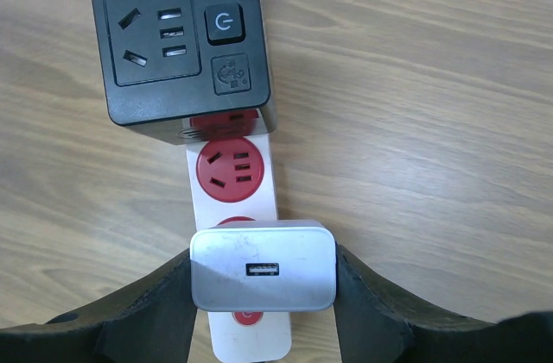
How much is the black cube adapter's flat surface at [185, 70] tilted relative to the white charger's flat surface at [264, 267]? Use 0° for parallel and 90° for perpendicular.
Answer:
6°
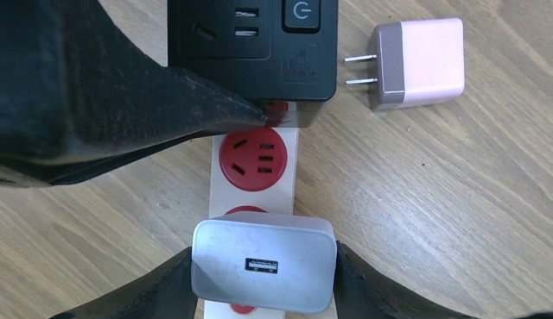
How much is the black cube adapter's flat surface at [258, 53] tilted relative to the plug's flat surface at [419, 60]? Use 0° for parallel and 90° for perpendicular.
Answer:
3°
